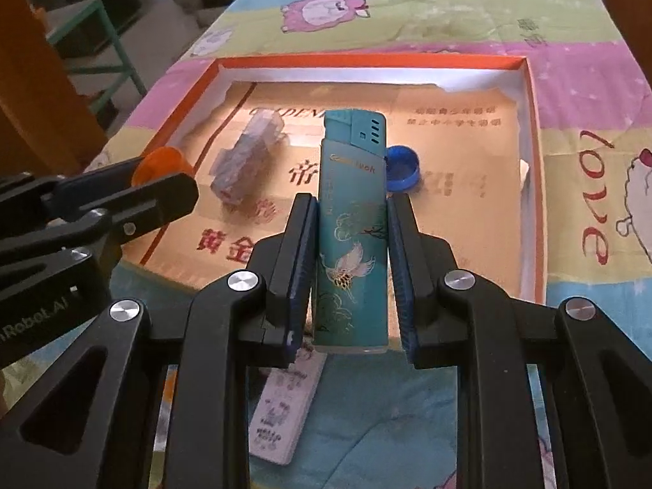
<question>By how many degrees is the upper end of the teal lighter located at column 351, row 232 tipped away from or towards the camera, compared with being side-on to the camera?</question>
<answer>Away from the camera by 17°</answer>
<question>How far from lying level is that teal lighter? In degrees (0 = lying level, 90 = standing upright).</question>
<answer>16°</answer>
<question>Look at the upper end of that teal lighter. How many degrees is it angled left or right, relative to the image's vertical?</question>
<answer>Right by 1°</answer>
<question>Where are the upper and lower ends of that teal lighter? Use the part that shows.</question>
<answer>column 353, row 109 and column 350, row 353</answer>
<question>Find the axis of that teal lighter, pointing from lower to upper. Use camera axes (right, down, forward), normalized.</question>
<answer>x=0.04, y=-0.97, z=0.23</answer>
